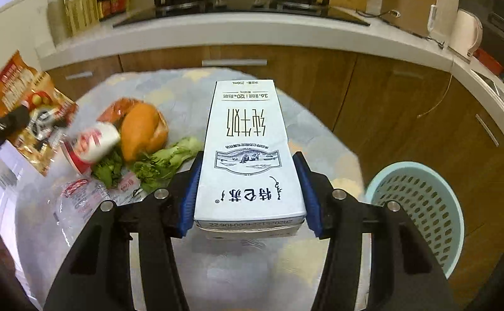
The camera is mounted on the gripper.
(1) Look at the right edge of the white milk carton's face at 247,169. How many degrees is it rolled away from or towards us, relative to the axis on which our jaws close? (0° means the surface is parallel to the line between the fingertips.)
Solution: 0°
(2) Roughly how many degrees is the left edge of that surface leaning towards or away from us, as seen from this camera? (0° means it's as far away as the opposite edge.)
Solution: 0°
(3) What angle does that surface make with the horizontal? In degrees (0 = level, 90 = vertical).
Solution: 6°
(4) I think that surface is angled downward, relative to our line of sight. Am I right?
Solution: nope
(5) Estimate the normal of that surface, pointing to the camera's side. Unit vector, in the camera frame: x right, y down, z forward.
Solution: x=0.01, y=-0.66, z=-0.75
